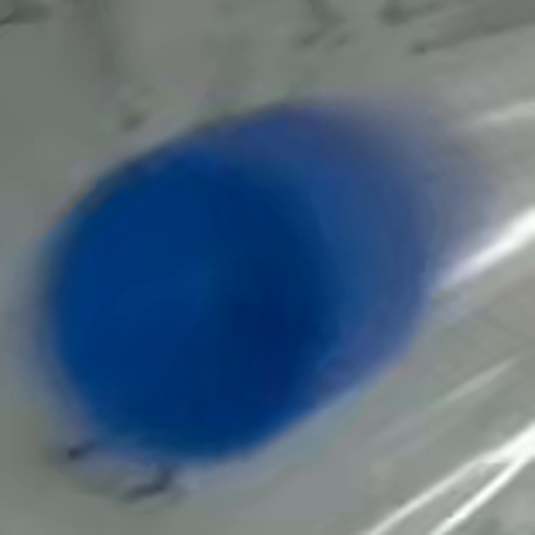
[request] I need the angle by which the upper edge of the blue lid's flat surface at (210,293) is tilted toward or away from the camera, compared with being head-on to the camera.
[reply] Toward by 13°.
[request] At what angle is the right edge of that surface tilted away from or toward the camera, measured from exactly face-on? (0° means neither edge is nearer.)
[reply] Toward by 23°.
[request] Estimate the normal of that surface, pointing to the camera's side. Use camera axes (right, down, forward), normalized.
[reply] (-0.38, 0.19, -0.91)
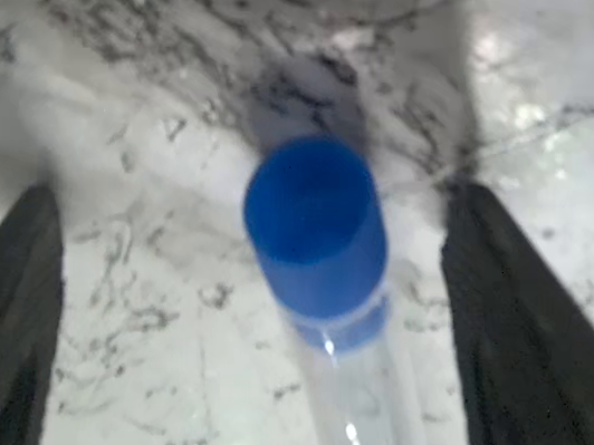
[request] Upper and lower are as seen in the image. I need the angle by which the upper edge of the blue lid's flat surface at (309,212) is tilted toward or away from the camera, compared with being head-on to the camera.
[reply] Away by 24°.
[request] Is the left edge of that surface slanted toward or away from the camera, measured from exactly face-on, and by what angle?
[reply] Away by 5°.
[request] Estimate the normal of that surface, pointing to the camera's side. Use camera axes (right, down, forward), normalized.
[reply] (-0.09, -0.40, -0.91)
